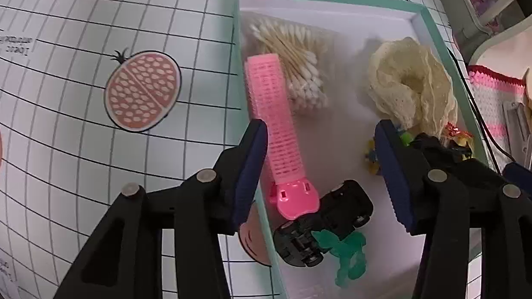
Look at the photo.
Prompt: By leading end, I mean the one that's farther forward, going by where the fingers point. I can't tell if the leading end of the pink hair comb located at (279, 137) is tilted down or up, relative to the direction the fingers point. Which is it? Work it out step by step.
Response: Ends: upper (262, 54); lower (300, 218)
Axis, lower to upper (right, down, forward): x=-0.22, y=-0.97, z=-0.10
Fingers: x=0.17, y=-0.57, z=0.80
Result: Up

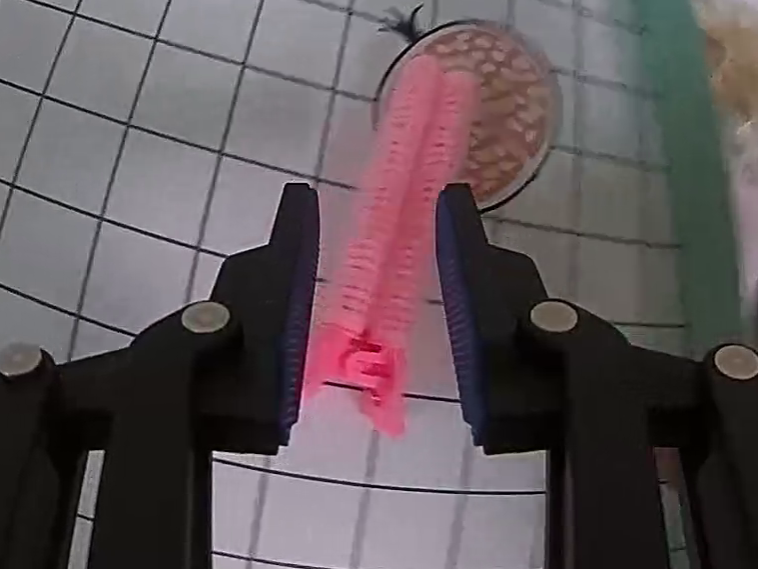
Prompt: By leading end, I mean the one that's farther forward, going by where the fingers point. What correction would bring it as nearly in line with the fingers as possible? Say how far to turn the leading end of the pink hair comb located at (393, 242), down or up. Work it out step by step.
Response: Ends: upper (447, 61); lower (335, 420)
Axis, lower to upper (right, down, forward): x=0.29, y=-0.93, z=0.21
Fingers: x=-0.02, y=-0.61, z=0.79
Result: Turn it 40 deg down

